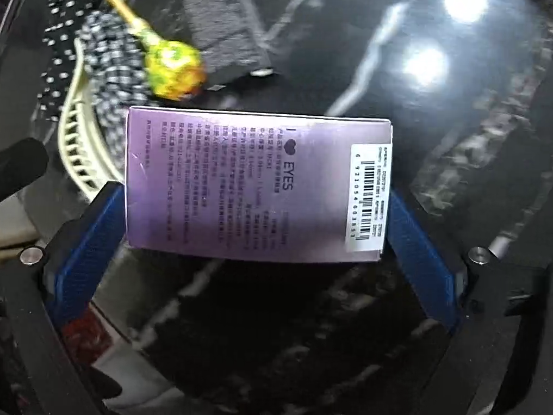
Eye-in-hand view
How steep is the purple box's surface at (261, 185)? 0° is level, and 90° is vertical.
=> 17°
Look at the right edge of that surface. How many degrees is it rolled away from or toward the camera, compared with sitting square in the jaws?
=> Toward the camera by 2°
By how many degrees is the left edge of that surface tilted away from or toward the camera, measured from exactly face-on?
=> 0°
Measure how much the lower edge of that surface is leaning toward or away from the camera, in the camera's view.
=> Away from the camera by 11°
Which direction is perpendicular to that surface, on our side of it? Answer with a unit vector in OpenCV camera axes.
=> [0.04, 0.25, -0.97]
